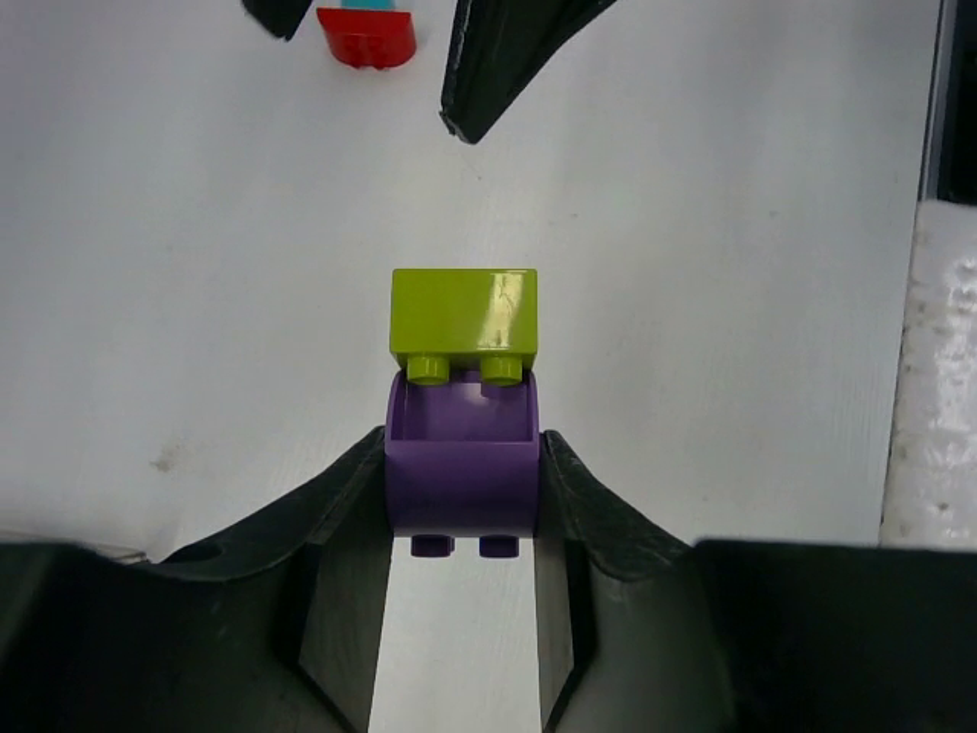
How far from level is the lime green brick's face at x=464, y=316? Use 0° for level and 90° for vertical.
3 degrees
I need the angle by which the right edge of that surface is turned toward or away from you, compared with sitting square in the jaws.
1 degree away from me
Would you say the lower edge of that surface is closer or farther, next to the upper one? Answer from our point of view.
closer
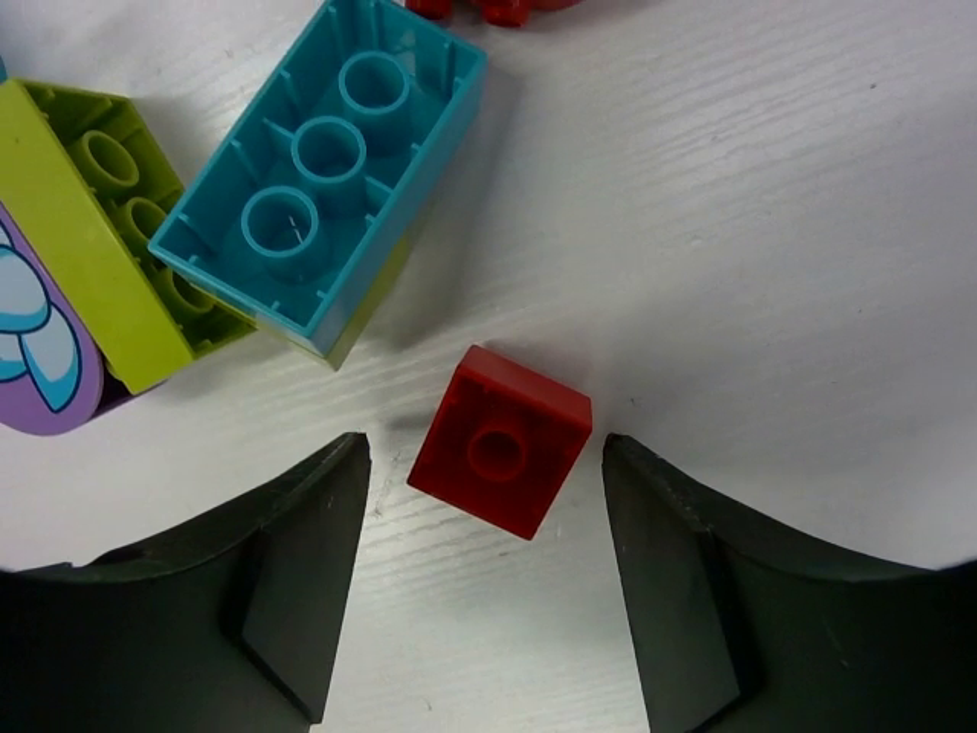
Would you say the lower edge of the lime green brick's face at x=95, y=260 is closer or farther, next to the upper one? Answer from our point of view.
farther
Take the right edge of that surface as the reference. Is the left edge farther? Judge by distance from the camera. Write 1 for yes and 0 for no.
1
